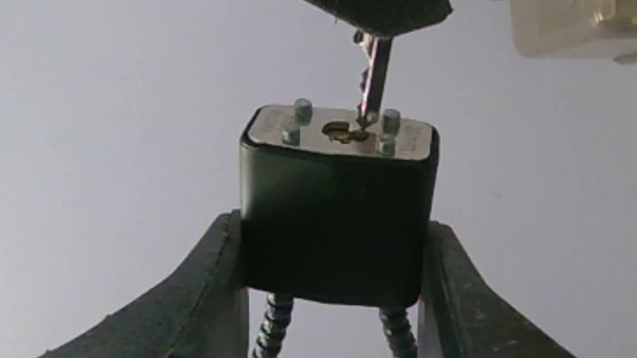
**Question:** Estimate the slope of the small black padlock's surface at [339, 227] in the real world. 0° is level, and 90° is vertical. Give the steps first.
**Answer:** Normal (right, down, forward): [-0.17, 0.39, -0.90]
Up: [-0.99, 0.10, -0.03]
Result: 77 degrees

